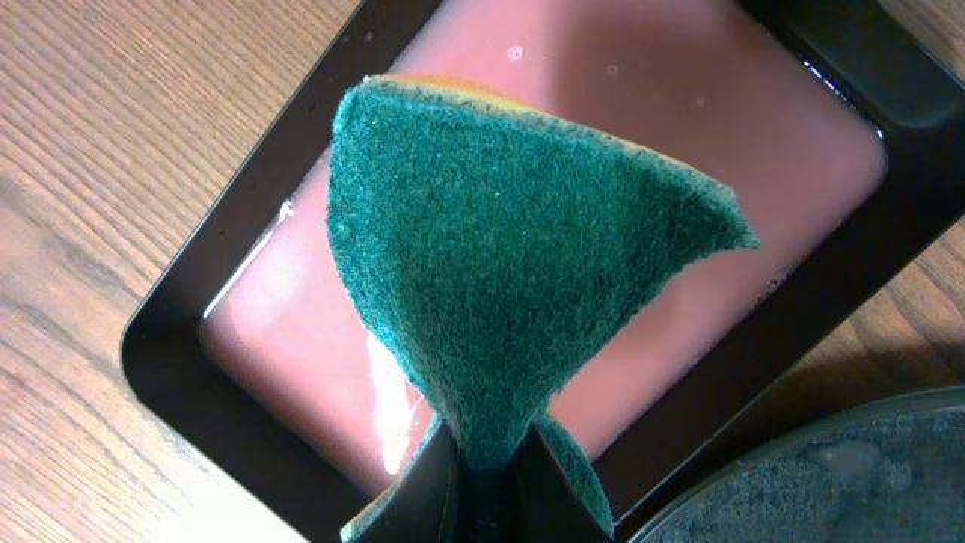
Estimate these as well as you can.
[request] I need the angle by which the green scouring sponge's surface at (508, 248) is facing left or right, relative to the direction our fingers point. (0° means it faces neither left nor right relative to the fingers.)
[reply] 3 degrees left.
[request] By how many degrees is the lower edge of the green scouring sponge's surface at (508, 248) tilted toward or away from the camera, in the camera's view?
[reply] 4 degrees away.
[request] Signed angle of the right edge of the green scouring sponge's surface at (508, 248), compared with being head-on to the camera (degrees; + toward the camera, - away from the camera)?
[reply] 1
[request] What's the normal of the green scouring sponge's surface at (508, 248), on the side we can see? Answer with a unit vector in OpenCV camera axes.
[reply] (-0.07, 0.11, -0.99)
